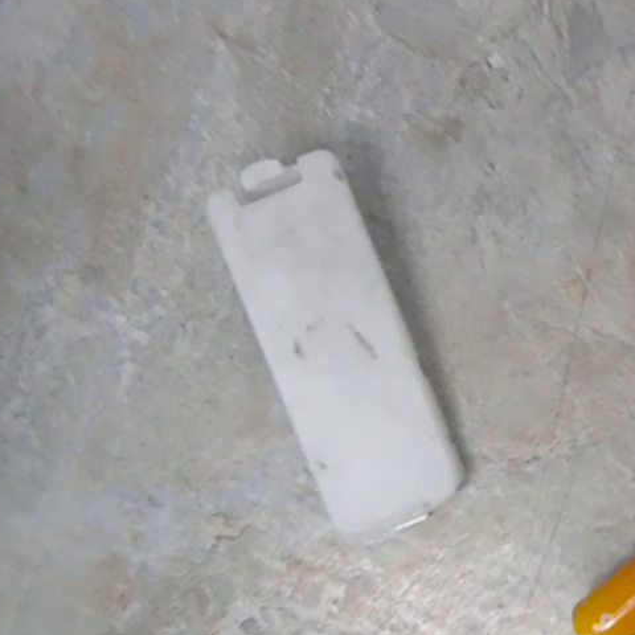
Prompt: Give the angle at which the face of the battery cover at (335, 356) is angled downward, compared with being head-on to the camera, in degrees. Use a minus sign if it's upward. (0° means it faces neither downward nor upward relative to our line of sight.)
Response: 10

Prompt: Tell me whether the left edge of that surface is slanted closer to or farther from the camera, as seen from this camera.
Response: farther

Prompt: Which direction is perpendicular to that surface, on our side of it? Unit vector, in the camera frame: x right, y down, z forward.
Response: x=-0.48, y=0.11, z=-0.87

